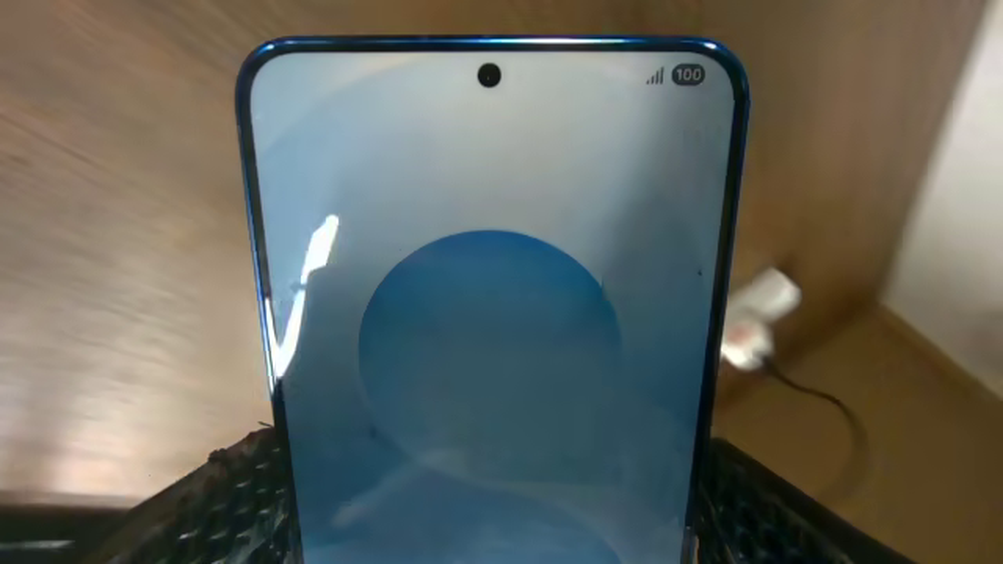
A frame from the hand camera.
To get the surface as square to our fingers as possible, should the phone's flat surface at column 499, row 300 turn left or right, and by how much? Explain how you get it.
Normal (right, down, forward): (-0.04, 0.27, -0.96)
Fingers: (0.00, -0.44, 0.90)
Result: Turn it right by 2 degrees.
